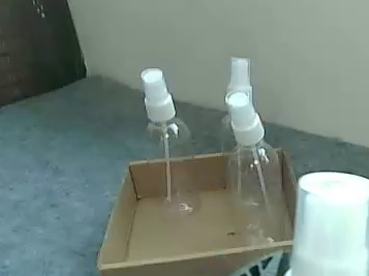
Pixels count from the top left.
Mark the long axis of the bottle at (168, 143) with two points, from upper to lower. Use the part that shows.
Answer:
(154, 68) and (181, 216)
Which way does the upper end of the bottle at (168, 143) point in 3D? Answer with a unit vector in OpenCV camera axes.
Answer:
[-0.10, -0.75, -0.65]
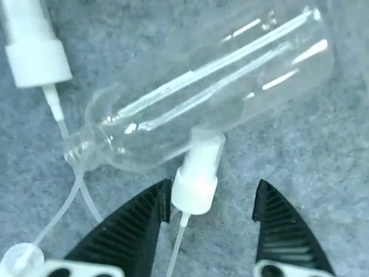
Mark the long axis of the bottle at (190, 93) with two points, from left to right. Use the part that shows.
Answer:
(64, 156) and (325, 25)
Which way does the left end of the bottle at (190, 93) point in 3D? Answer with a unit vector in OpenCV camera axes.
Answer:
[-0.88, 0.41, 0.23]
